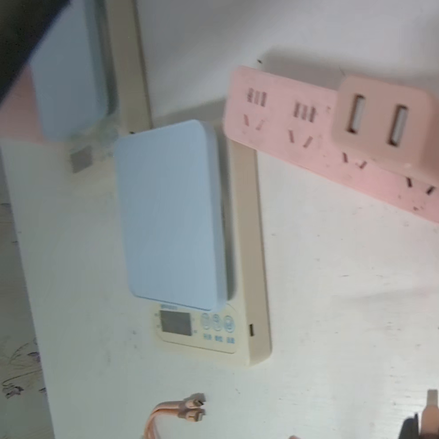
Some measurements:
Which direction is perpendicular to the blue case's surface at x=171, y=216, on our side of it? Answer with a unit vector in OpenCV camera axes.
x=-0.85, y=0.01, z=-0.53
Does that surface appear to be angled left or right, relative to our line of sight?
Left
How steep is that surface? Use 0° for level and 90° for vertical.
1 degree
